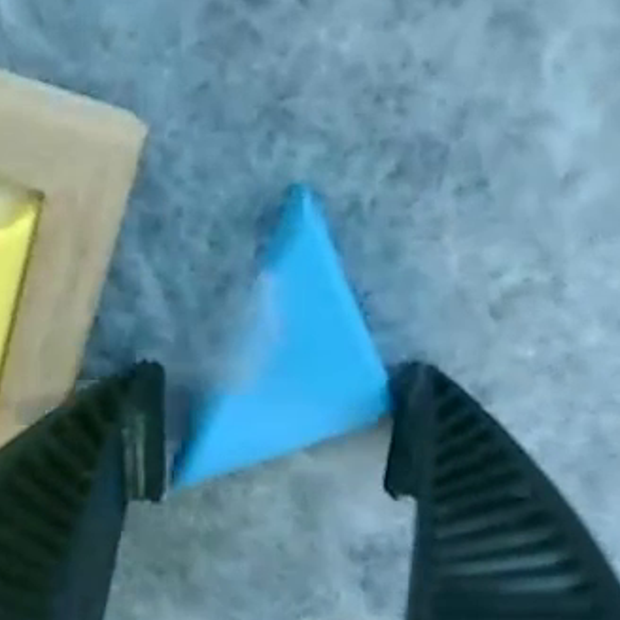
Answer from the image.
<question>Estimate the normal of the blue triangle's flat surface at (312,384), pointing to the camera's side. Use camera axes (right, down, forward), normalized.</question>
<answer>[0.08, 0.48, -0.87]</answer>
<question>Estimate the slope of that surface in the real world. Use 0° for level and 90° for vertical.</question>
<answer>1 degree</answer>
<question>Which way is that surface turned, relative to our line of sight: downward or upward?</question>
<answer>downward</answer>
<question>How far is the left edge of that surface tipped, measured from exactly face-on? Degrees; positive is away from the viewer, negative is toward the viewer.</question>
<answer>-6</answer>
